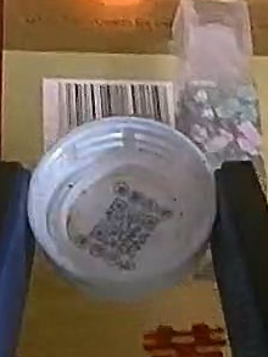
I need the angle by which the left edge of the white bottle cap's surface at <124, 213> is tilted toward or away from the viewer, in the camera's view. toward by 1°
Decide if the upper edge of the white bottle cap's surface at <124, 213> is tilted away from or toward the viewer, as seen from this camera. away
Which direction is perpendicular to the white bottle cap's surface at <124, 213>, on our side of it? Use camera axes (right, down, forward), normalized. [0.03, -0.24, -0.97]
